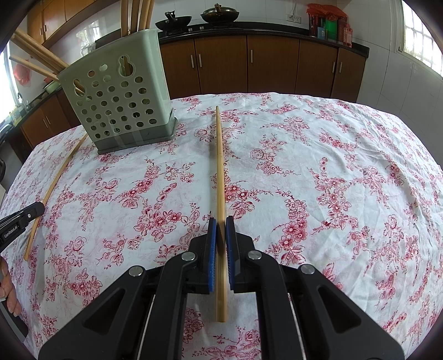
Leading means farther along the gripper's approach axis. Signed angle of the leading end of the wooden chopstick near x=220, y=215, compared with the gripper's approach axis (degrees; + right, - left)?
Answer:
-1
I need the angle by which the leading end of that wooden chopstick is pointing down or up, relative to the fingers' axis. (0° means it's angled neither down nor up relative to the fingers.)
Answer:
35 degrees up
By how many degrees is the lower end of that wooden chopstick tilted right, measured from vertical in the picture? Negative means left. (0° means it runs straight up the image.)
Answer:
1
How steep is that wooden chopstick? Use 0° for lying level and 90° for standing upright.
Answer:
0 degrees
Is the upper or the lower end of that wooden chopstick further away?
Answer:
upper
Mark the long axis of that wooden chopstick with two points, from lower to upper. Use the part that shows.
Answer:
x=222, y=322 and x=219, y=106
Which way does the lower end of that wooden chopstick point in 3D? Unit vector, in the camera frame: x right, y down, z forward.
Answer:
[0.02, 0.77, -0.64]
